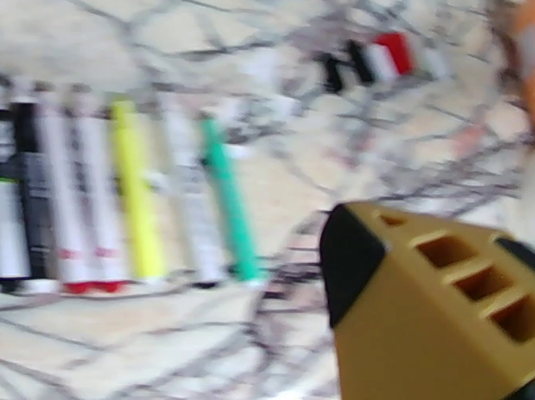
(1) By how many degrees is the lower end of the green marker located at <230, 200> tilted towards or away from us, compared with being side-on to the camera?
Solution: Towards by 9°.
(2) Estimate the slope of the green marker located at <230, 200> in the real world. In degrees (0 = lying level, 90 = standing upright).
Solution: 3°.
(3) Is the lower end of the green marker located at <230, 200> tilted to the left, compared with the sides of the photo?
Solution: No.
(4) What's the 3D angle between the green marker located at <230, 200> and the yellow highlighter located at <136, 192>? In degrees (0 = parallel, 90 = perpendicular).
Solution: 3°.
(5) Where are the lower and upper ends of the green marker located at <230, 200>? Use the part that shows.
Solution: <253, 284> and <204, 113>
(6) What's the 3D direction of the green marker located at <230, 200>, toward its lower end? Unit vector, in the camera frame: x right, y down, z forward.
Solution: (0.31, 0.94, -0.13)
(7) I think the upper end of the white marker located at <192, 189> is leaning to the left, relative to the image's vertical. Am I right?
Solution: Yes.
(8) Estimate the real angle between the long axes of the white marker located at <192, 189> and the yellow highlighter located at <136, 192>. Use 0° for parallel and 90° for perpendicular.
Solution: 2°.
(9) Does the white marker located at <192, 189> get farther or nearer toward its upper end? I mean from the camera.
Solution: Farther.
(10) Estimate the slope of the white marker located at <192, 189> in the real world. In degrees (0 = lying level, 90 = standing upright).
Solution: 0°.
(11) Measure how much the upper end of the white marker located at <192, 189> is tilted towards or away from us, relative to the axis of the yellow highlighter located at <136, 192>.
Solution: Towards by 1°.
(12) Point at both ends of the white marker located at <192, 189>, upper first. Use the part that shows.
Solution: <168, 89> and <215, 286>
